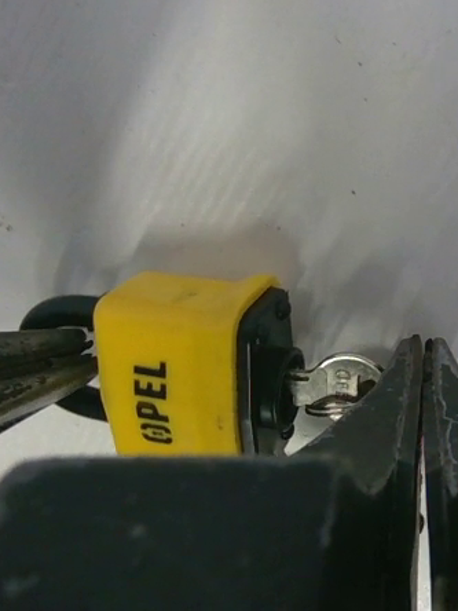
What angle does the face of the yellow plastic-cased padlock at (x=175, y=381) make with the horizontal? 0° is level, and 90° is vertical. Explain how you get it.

Normal (right, down, forward): (-0.42, 0.36, -0.83)
Up: (-0.34, 0.33, -0.88)
Result: 6 degrees.

